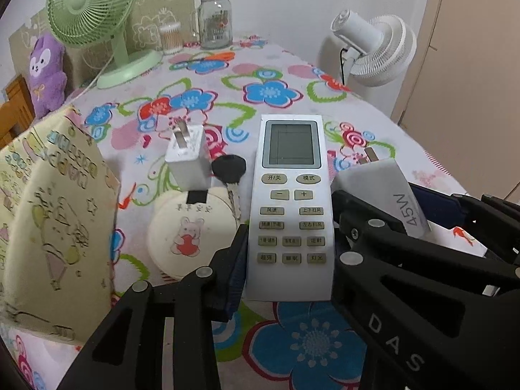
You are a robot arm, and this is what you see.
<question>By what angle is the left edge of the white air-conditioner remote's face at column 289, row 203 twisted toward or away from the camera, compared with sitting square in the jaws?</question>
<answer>0°</answer>
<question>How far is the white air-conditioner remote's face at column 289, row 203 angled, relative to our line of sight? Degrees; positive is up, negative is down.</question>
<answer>25</answer>
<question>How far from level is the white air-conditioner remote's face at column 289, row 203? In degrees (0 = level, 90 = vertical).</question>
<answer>9°</answer>
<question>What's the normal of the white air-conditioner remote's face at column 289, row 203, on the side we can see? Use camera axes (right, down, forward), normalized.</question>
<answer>[-0.10, -0.45, -0.89]</answer>
